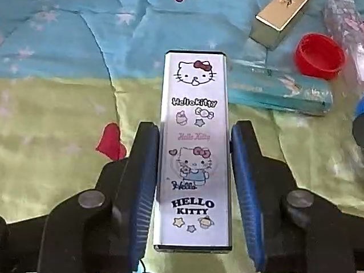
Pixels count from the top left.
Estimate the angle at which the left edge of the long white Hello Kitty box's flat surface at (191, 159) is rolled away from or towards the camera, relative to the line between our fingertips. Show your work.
Normal (right, down, forward): [0.04, -0.36, -0.93]
Line between the fingertips: [1.00, 0.01, -0.03]
Result: 4 degrees towards.
